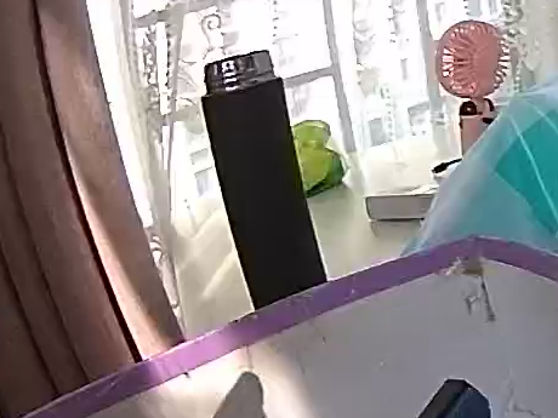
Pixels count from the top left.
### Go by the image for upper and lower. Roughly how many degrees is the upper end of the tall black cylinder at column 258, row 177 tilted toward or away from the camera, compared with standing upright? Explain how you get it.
Ends: upper column 234, row 55; lower column 290, row 298
Axis, lower to upper (right, down, forward): x=-0.25, y=-0.94, z=-0.24
Up: x=-0.28, y=-0.92, z=-0.26
Result: 1° away

